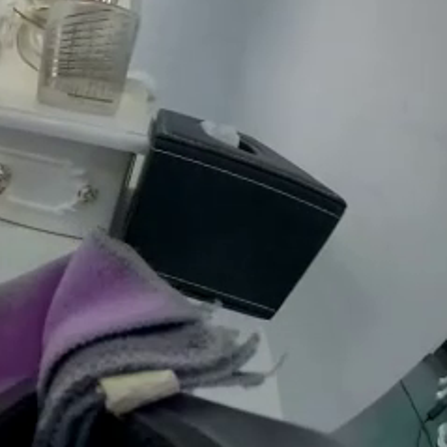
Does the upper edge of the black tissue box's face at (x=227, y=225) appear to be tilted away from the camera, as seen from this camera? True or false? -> False
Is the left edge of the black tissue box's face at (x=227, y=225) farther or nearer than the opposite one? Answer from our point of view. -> Nearer
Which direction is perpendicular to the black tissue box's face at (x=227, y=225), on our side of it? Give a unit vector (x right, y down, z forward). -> (0.17, 0.41, -0.90)
